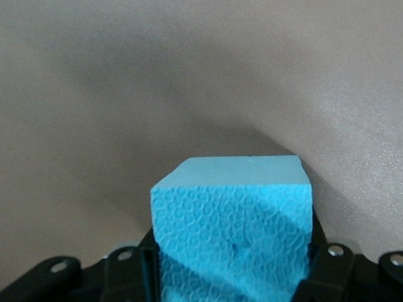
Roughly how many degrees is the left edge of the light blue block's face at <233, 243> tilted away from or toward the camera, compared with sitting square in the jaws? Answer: 1 degree away
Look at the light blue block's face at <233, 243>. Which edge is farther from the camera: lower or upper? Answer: lower
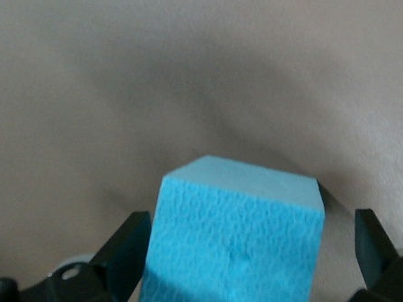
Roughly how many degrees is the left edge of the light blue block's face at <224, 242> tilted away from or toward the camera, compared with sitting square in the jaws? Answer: 3 degrees away
